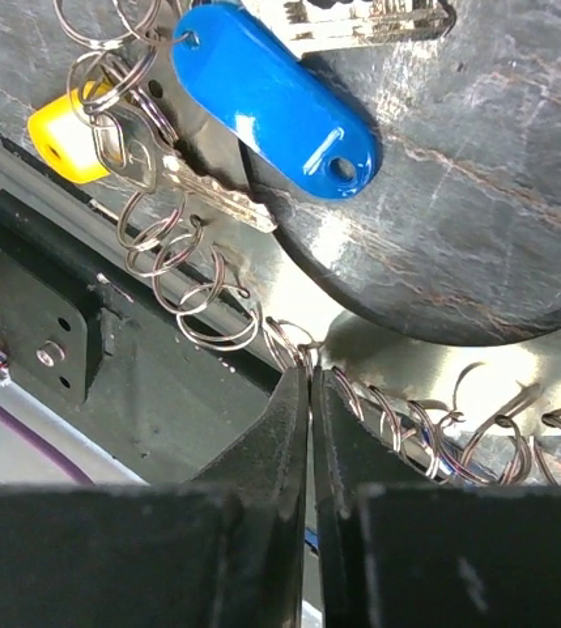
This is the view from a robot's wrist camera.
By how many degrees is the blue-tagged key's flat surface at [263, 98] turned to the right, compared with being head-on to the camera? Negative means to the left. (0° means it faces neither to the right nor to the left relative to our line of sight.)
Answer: -27
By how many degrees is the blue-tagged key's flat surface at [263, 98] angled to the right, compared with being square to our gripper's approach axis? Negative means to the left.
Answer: -24
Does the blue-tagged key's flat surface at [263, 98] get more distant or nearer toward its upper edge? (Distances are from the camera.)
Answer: Nearer
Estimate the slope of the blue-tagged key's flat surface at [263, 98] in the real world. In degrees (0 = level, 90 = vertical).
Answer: 11°
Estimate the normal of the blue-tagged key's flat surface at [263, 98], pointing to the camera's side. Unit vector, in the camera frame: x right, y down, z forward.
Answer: (-0.43, 0.45, -0.78)
